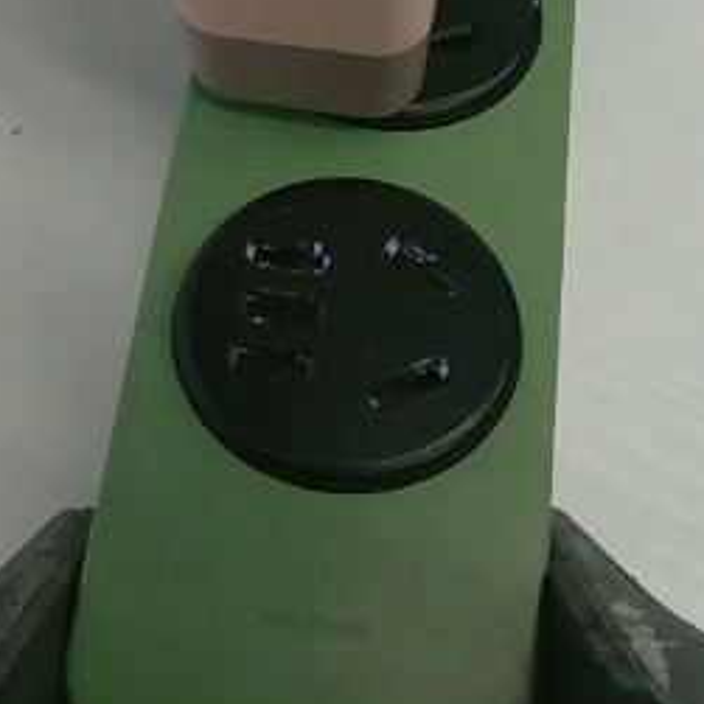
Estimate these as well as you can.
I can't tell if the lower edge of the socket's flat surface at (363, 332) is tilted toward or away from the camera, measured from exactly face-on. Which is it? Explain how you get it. Normal (right, down, forward): [0.05, -0.46, -0.89]
Result: toward
